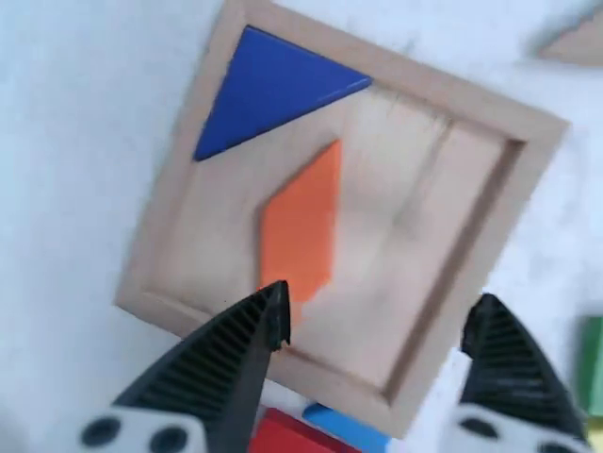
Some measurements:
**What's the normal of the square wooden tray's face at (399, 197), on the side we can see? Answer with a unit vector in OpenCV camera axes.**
(-0.16, 0.17, -0.97)

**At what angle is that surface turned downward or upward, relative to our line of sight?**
down by 6 degrees

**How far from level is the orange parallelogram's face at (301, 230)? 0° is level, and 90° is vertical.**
1 degree

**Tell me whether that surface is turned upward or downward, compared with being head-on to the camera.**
down

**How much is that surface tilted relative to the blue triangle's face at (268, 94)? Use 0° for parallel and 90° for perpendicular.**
2 degrees

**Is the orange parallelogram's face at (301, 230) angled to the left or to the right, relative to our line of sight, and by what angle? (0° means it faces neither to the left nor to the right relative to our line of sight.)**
left by 9 degrees

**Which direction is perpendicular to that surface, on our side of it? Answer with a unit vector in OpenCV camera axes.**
(-0.16, 0.14, -0.98)

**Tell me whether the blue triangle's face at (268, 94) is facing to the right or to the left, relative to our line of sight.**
left

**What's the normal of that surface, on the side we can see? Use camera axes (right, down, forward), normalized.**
(-0.19, 0.15, -0.97)

